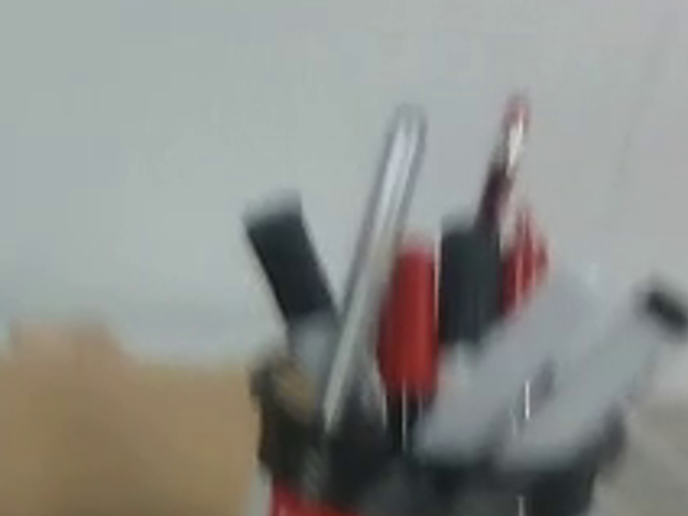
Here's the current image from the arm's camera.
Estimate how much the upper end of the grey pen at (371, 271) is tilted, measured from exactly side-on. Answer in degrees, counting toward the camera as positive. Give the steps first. Ends: upper (411, 107); lower (331, 432)
Axis, lower to upper (right, down, forward): x=0.22, y=-0.97, z=0.10
Result: -6
